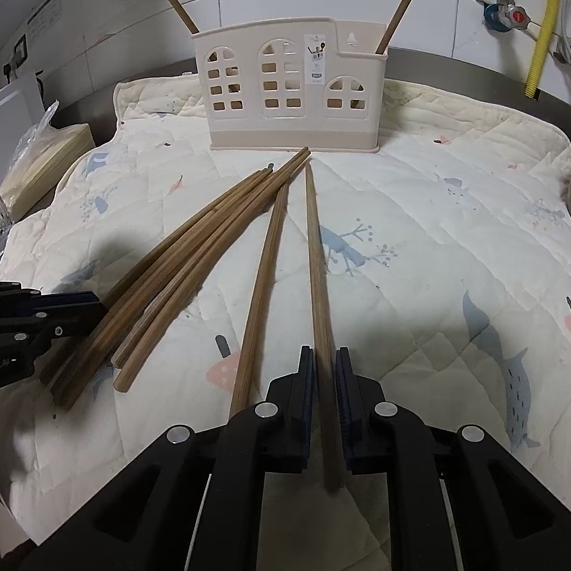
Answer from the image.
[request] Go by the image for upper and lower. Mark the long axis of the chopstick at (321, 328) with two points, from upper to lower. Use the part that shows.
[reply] (308, 162) and (335, 492)
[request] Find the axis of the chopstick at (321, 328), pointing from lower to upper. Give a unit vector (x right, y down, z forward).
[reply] x=0.01, y=-0.77, z=0.63
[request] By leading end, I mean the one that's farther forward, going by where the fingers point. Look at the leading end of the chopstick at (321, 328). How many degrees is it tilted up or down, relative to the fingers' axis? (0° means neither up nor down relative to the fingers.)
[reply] 36 deg up.
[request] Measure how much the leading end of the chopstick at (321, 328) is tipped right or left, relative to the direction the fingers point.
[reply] 5 deg left.
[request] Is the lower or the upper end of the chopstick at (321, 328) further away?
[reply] The upper end.
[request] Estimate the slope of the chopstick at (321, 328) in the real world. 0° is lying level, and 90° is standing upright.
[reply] 0 deg.
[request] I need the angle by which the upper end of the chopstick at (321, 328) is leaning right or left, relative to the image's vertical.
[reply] 5 deg left.
